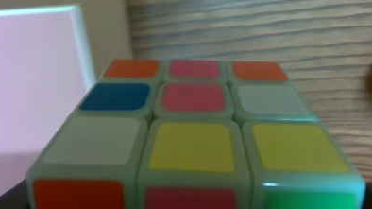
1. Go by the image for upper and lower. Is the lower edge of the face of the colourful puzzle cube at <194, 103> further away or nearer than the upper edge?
Nearer.
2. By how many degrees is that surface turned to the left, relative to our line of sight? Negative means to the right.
-4
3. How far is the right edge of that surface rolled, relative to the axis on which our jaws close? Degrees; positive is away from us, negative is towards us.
1
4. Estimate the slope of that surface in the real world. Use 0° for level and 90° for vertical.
87 deg.
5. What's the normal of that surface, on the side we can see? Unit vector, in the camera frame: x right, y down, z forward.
[0.02, -0.86, -0.51]
